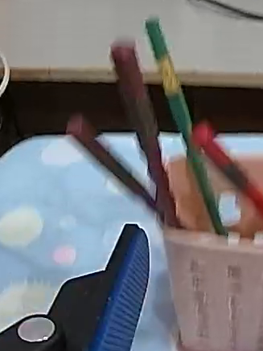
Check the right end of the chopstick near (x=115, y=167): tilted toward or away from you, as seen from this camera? Away from me.
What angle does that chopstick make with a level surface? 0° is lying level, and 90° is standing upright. 63°.
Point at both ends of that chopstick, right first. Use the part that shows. (x=163, y=213) and (x=68, y=121)
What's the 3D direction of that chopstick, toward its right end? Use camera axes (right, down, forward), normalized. (0.51, 0.50, 0.70)
